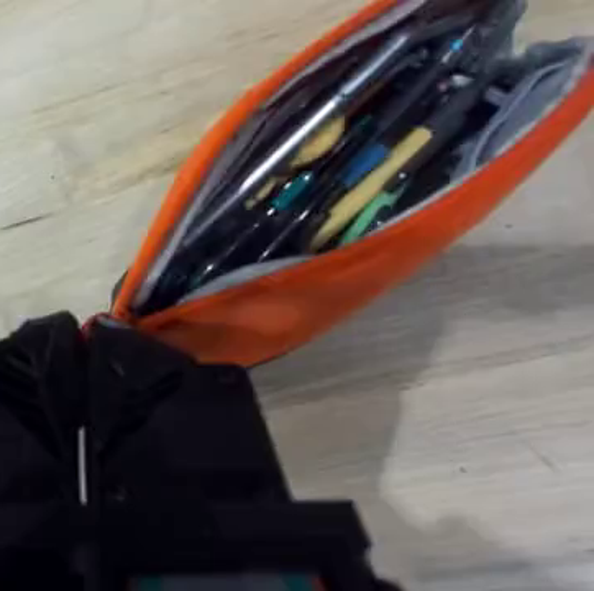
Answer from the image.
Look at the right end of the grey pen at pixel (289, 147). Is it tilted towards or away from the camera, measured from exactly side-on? Away
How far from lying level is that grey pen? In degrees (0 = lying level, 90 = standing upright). 5°
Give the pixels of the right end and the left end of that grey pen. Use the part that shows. (415, 30) and (184, 245)
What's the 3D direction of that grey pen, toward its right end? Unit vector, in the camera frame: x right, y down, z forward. [0.71, -0.68, 0.15]
